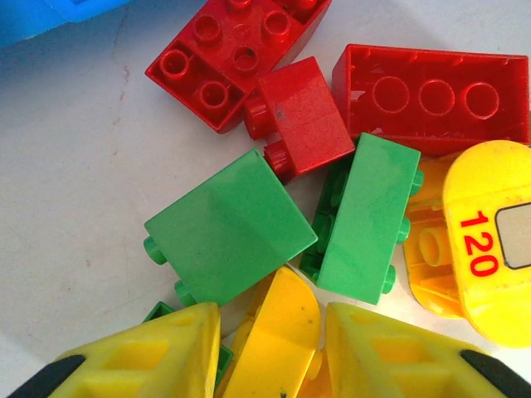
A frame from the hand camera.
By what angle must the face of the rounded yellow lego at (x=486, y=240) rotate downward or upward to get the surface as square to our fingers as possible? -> Turn it 29 degrees downward
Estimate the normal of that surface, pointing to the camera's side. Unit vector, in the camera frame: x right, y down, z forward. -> x=0.06, y=-0.06, z=-1.00
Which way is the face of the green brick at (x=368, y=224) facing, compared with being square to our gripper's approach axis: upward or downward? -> Upward
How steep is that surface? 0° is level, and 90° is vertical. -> 0 degrees
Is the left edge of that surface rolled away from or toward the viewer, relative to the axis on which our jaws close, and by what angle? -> 5 degrees toward the viewer
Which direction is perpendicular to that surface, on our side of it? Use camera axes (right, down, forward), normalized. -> x=0.07, y=-0.06, z=-1.00
